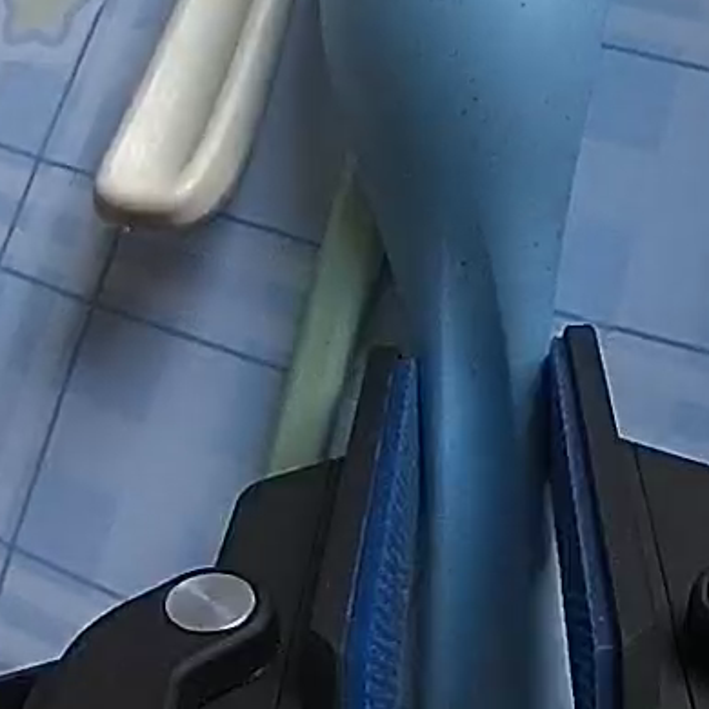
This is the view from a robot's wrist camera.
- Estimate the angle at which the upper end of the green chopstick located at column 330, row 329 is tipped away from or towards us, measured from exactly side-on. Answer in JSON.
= {"direction": "away", "degrees": 2}
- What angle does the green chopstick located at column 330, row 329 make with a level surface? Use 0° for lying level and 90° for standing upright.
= 4°
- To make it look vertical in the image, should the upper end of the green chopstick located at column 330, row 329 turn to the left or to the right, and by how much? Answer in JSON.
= {"turn": "left", "degrees": 14}
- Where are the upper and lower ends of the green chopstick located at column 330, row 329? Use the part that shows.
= column 368, row 180 and column 294, row 478
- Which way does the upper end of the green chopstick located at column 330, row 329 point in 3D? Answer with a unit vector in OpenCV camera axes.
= (0.24, -0.97, 0.02)
